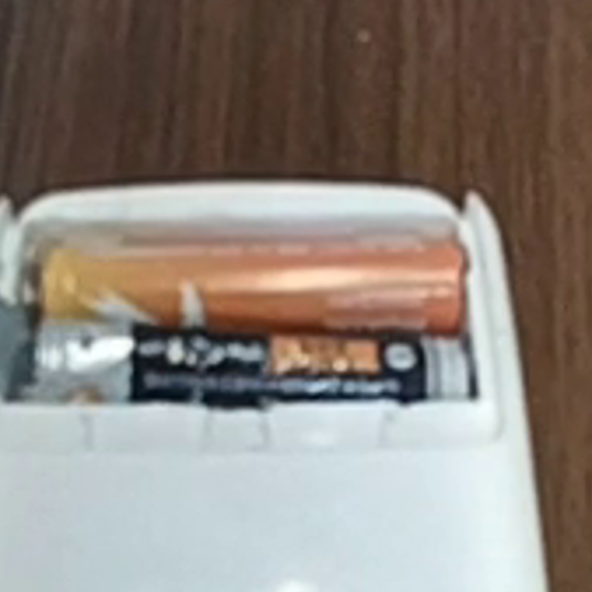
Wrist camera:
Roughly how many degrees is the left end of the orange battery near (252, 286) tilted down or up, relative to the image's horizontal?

0 degrees

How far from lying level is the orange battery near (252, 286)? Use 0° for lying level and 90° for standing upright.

21 degrees

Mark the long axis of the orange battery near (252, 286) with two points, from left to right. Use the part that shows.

(40, 284) and (464, 286)

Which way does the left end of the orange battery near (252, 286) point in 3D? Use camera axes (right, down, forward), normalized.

[-1.00, -0.01, -0.02]

